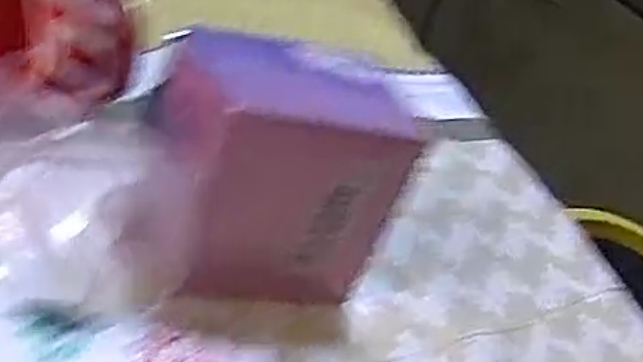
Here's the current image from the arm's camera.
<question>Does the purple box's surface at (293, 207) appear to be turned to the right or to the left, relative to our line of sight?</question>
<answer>to the right</answer>
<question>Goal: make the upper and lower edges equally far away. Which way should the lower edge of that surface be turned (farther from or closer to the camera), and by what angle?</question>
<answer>turn it closer to the camera by 41°</answer>
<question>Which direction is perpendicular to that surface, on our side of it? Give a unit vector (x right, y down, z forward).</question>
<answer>(0.33, 0.61, -0.73)</answer>
